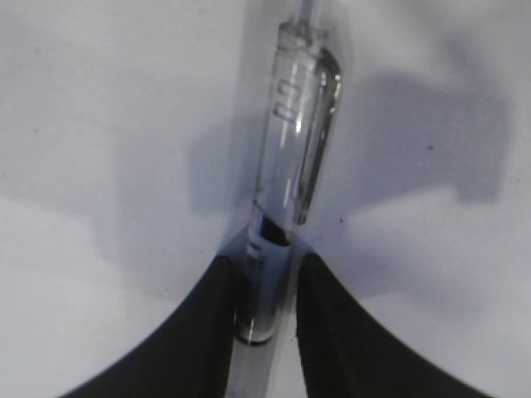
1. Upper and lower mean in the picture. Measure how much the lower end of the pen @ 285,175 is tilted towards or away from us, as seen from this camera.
25° away.
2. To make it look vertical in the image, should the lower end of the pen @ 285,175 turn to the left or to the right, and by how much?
Turn it 12° right.
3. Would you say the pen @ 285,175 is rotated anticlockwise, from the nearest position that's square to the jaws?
No.
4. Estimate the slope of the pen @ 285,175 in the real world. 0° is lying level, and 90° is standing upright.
2°.
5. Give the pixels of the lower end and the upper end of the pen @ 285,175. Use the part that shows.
251,345 and 321,1
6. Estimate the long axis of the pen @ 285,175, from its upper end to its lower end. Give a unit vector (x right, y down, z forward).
x=-0.17, y=0.89, z=0.42
